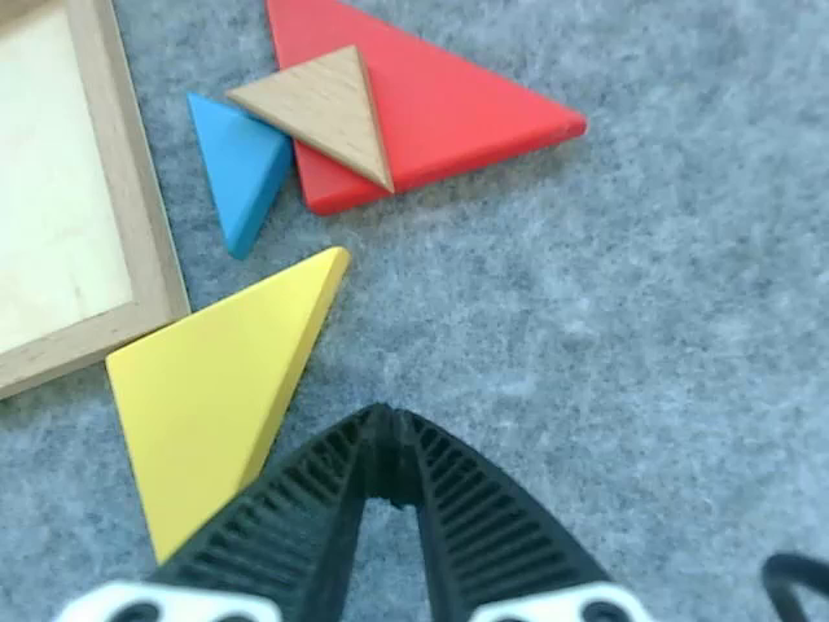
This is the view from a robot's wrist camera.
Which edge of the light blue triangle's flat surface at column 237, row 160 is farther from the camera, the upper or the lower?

Upper.

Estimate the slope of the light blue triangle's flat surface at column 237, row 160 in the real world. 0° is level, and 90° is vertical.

1 deg.

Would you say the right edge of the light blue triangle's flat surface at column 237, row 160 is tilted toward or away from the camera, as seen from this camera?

Toward.

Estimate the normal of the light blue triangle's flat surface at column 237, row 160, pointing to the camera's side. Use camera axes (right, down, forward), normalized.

[-0.25, -0.16, -0.96]

